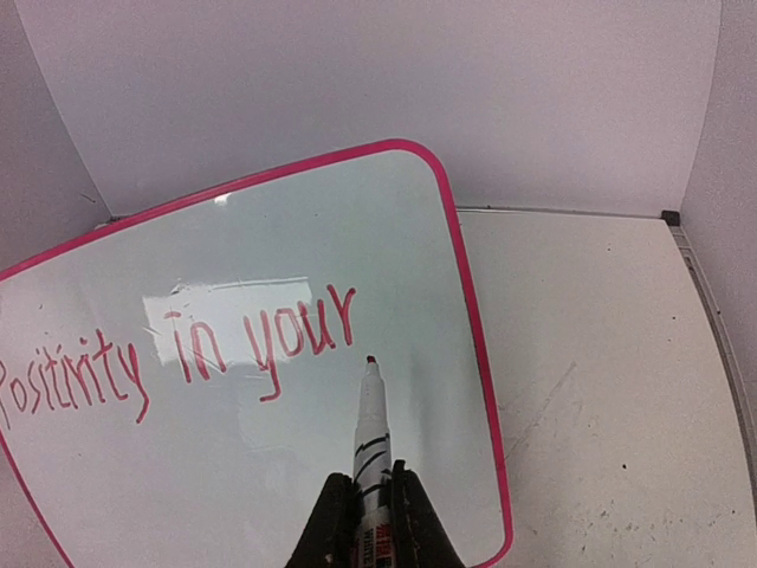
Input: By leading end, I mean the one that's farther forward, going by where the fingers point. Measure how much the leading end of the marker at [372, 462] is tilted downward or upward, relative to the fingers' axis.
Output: Downward by 7 degrees
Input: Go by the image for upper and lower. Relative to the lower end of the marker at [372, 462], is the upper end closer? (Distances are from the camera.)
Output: Nope
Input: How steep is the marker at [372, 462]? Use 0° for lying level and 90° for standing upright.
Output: 23 degrees
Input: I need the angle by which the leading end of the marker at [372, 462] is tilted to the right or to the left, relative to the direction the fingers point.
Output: 0 degrees
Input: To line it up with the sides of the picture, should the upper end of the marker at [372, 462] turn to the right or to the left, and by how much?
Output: 0 degrees
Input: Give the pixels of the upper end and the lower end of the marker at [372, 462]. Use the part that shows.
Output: [371, 356] and [373, 567]
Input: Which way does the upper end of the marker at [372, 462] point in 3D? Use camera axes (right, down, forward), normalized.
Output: [-0.02, -0.34, 0.94]
